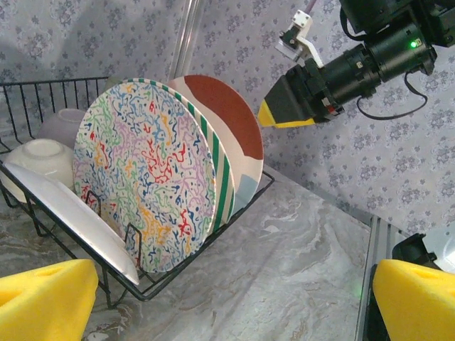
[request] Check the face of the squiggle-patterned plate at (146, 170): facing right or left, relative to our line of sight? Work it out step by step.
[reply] Normal (right, down, forward): [-0.47, 0.13, -0.87]
Result: left
